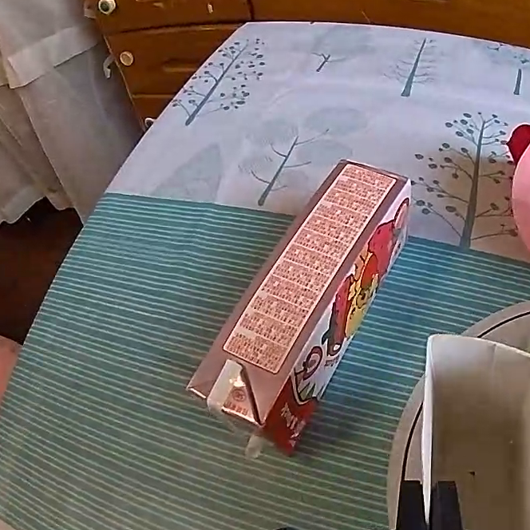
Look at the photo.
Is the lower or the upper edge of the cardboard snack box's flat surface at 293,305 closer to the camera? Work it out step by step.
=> Normal (right, down, forward): [-0.22, -0.56, -0.80]
Result: Lower.
